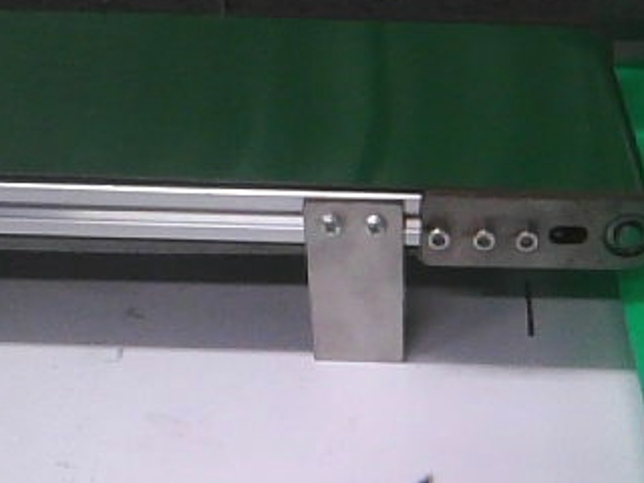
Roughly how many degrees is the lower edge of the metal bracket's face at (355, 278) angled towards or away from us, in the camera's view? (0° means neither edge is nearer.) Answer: 34° away from us
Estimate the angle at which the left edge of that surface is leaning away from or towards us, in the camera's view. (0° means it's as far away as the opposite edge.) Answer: 5° away from us
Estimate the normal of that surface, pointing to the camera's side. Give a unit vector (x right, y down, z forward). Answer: x=-0.10, y=0.53, z=-0.84
